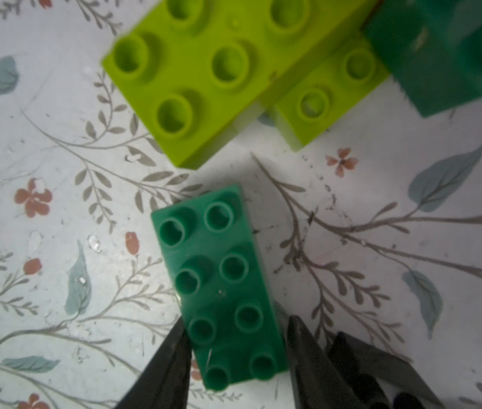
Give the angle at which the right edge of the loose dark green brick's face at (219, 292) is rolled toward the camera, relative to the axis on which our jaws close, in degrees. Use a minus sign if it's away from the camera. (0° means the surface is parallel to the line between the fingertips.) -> 2
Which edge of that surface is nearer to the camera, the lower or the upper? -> Upper.
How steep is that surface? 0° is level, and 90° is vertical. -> 2 deg.
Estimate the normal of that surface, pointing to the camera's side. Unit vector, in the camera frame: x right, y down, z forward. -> [-0.04, 0.11, -0.99]
